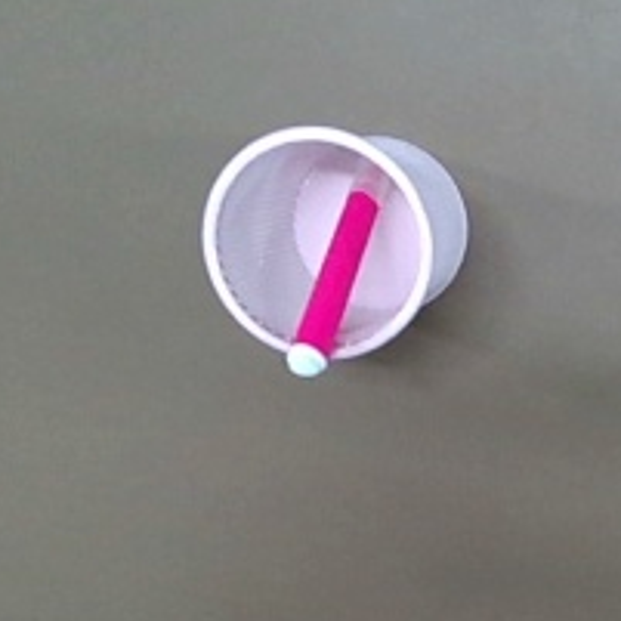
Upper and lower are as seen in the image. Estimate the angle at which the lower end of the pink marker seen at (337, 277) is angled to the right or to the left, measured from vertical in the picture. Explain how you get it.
Ends: lower (302, 375); upper (372, 178)
Result: 19° left
